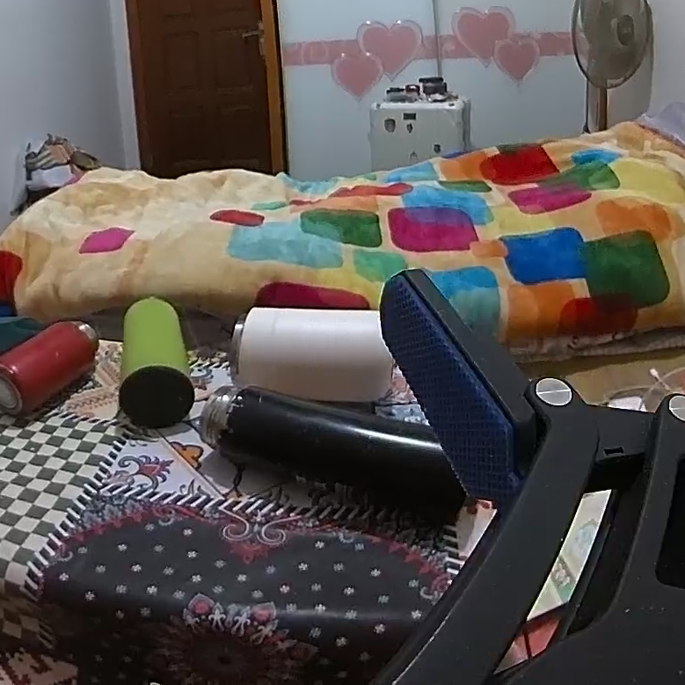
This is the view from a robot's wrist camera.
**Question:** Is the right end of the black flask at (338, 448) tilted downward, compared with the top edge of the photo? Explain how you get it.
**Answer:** Ends: right (471, 482); left (207, 401)
Result: Yes.

